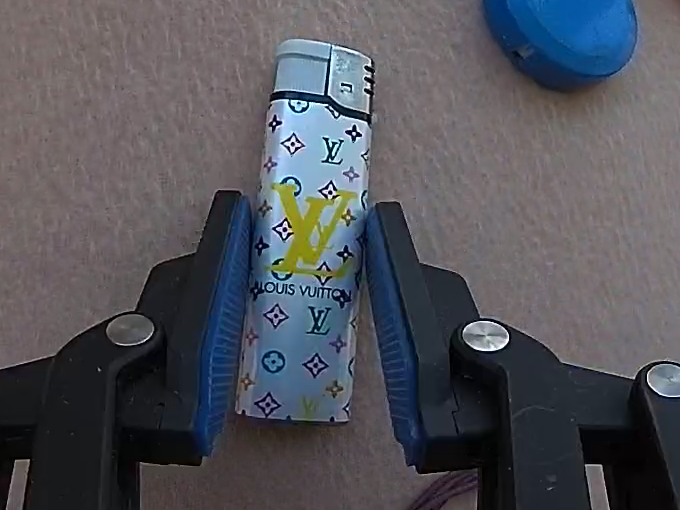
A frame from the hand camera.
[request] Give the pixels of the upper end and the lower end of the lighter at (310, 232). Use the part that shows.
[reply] (326, 42) and (292, 421)
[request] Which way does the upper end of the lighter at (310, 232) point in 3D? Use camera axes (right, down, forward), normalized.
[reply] (0.07, -0.99, 0.14)
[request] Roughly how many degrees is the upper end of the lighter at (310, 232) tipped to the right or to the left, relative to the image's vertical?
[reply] right by 5 deg
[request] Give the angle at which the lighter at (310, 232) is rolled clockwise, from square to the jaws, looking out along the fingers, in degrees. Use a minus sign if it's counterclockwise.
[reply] 7
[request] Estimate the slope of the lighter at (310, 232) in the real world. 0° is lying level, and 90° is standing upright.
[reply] 0 deg
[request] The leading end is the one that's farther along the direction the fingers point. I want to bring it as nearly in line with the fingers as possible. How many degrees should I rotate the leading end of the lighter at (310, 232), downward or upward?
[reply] turn it down by 48 deg
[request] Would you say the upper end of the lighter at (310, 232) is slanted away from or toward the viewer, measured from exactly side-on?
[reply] away
